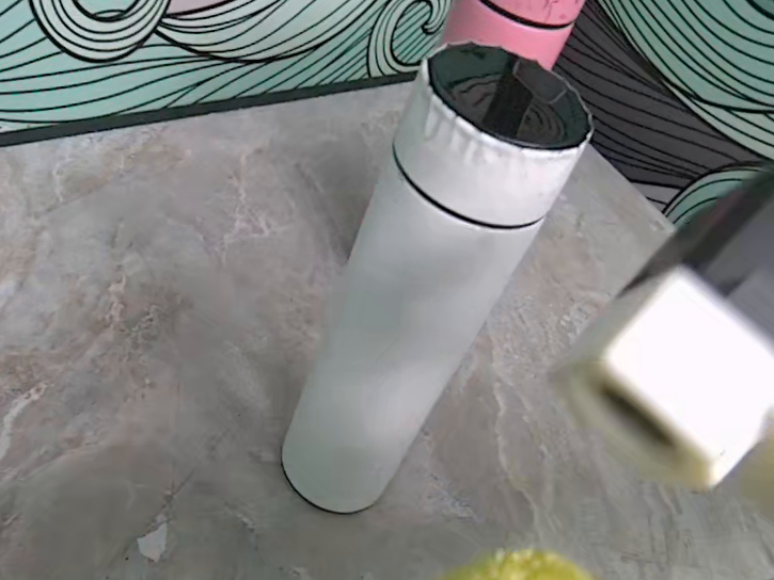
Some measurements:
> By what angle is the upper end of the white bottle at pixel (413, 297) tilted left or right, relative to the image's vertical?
25 degrees right
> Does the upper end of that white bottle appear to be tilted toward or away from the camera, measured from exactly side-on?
Toward
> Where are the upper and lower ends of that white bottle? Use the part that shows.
(526, 58) and (315, 504)
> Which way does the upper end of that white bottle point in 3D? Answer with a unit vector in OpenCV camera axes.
(0.32, -0.70, -0.64)
